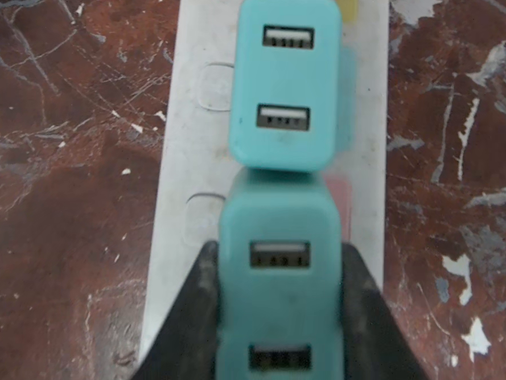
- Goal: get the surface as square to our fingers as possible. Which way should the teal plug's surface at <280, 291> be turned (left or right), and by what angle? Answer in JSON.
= {"turn": "right", "degrees": 2}
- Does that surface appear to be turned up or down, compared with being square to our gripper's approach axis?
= up
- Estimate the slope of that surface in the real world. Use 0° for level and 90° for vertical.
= 2 degrees
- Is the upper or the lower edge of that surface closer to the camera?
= the upper edge
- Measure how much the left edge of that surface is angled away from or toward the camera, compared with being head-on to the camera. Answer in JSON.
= {"direction": "none", "degrees": 0}
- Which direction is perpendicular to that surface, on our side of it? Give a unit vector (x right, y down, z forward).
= x=-0.07, y=0.13, z=-0.99
